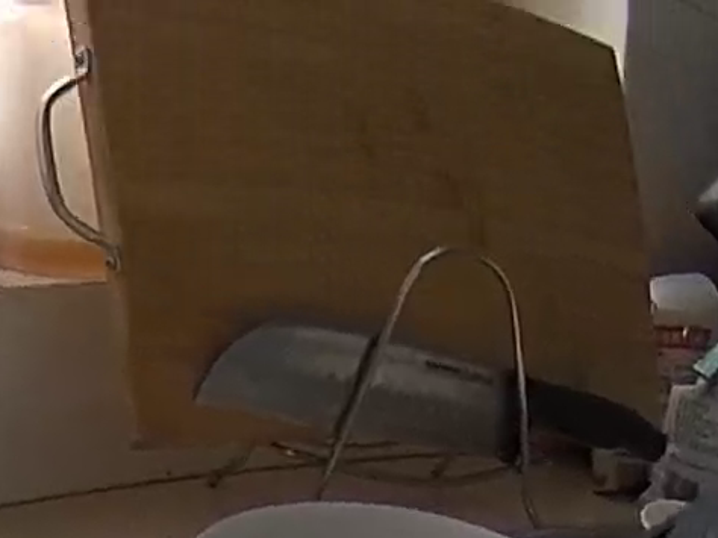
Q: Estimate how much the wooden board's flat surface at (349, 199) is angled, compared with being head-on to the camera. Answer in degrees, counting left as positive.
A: -41
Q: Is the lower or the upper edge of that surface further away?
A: The upper edge
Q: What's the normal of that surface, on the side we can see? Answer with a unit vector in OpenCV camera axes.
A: x=0.65, y=-0.11, z=-0.75
